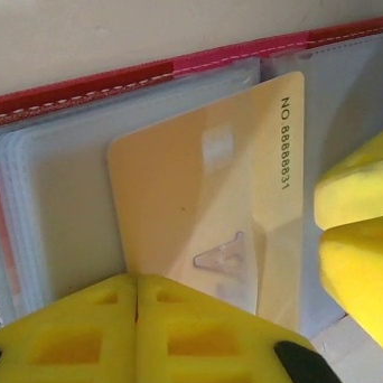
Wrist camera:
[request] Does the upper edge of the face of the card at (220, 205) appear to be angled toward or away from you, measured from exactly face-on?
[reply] Toward me
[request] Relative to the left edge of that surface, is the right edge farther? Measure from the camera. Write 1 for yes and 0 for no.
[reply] 1
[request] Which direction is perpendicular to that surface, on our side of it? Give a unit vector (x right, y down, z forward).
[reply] x=0.64, y=0.33, z=-0.70
